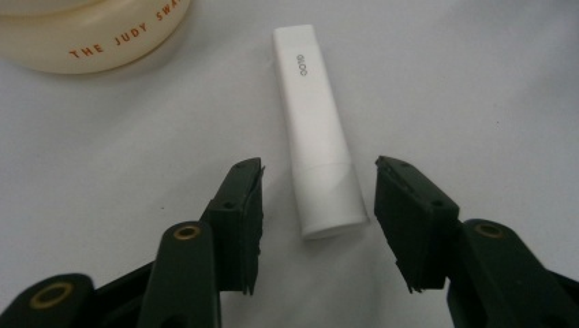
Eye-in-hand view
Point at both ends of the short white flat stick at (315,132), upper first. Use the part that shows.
(292,25) and (337,234)

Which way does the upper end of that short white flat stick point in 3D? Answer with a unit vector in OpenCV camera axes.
x=-0.16, y=-0.93, z=0.33

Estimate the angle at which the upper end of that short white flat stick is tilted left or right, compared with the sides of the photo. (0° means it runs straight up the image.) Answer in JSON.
{"direction": "left", "degrees": 12}

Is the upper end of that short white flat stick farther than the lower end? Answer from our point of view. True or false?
true

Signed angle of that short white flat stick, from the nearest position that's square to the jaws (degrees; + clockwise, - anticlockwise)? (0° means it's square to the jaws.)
-12

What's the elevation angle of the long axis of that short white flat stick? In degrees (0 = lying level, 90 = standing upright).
1°

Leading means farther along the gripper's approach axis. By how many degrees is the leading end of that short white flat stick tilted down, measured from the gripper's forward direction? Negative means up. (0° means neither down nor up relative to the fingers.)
-52

